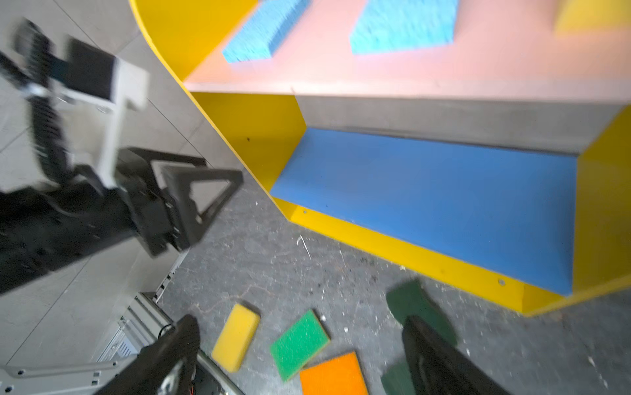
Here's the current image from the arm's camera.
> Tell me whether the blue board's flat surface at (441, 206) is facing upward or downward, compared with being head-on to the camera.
Up
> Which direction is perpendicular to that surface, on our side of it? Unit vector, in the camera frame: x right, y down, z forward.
x=-0.30, y=-0.52, z=-0.80
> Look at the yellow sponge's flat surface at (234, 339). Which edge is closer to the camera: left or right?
Right
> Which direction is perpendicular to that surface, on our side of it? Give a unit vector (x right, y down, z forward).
x=-0.26, y=-0.52, z=-0.81
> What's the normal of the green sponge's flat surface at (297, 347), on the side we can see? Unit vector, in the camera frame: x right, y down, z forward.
x=-0.30, y=-0.52, z=-0.80
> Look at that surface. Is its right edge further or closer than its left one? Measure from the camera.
Closer
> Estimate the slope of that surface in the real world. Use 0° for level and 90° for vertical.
0 degrees
